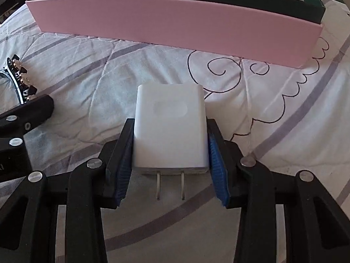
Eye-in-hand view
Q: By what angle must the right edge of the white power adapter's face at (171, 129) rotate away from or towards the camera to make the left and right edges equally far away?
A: turn it away from the camera by 2°
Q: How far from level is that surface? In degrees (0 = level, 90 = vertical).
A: 2°
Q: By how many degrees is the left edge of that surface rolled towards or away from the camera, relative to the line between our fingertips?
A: away by 3°
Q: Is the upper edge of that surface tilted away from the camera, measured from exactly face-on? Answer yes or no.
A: yes
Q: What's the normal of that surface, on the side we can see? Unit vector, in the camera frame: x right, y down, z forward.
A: (-0.02, -0.36, -0.93)
